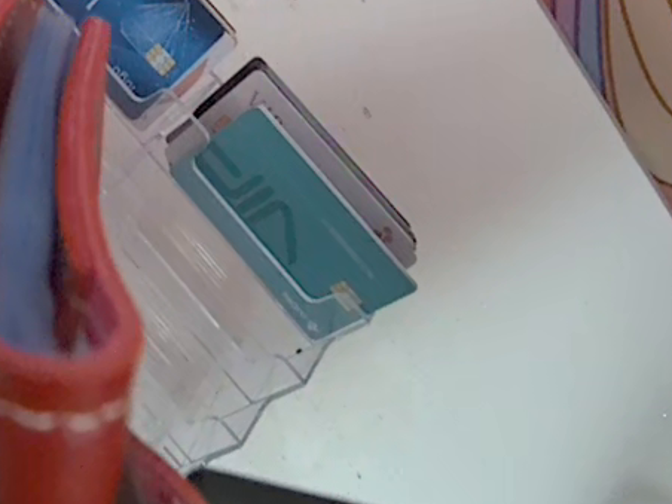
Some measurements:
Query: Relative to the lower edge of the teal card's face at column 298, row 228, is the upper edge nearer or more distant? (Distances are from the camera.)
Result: nearer
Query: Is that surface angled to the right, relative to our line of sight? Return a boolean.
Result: false
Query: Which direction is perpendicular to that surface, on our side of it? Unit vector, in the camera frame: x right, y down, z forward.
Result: (-0.27, 0.53, -0.81)
